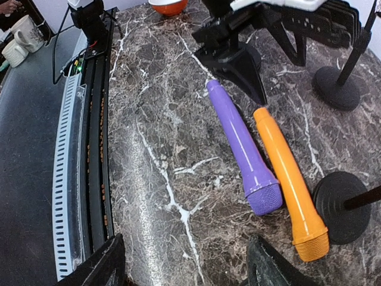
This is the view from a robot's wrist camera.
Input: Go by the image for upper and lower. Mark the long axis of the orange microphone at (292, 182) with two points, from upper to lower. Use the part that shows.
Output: (259, 109) and (316, 259)
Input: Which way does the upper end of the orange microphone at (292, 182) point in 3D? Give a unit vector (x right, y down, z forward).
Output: x=-0.18, y=-0.82, z=0.54
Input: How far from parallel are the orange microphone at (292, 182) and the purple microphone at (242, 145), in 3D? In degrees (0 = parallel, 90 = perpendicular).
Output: 4°
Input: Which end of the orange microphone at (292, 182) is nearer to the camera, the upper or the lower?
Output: the lower end
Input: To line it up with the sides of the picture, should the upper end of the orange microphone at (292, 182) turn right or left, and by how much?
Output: turn it right by 21°
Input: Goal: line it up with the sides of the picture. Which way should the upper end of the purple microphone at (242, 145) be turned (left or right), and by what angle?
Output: turn it right by 24°
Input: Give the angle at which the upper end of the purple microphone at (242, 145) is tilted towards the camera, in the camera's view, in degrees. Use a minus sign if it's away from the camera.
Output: -30
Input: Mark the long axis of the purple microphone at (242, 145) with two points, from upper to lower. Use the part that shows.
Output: (211, 80) and (270, 212)
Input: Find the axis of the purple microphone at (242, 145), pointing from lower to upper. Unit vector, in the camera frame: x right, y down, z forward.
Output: x=-0.25, y=-0.81, z=0.53
